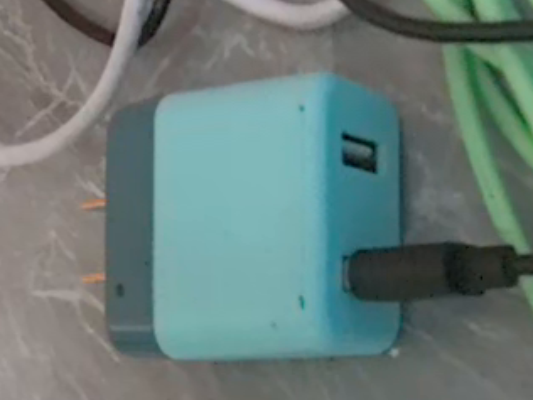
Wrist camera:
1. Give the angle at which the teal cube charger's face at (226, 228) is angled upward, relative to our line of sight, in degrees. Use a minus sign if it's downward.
7
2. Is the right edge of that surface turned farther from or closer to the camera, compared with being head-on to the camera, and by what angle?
37 deg closer
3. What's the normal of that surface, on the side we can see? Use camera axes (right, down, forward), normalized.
[-0.57, -0.11, -0.81]
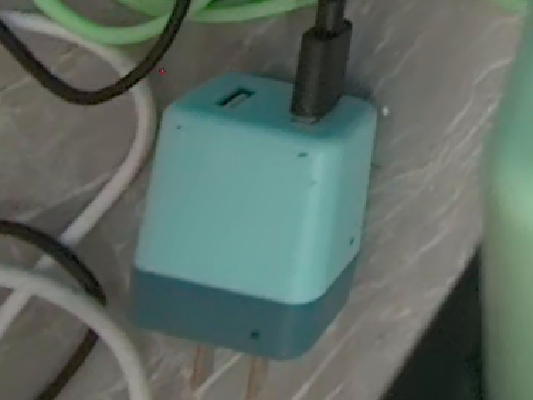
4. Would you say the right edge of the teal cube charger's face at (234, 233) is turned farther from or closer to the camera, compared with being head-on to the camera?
Closer
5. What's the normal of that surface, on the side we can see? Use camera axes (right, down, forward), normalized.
[-0.44, 0.35, -0.83]
